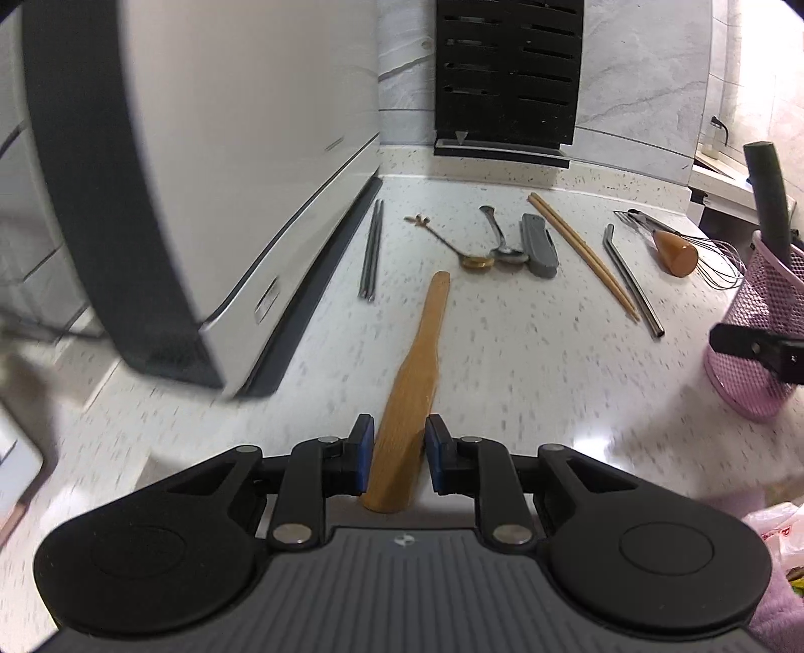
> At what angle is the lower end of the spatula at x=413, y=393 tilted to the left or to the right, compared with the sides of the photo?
14 degrees left
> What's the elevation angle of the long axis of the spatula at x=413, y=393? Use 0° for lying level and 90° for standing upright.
1 degree
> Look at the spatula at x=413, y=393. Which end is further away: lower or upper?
upper
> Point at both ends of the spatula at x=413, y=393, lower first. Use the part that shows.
x=381, y=514 and x=443, y=271
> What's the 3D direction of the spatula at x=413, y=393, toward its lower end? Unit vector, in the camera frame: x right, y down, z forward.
x=-0.21, y=0.62, z=-0.76
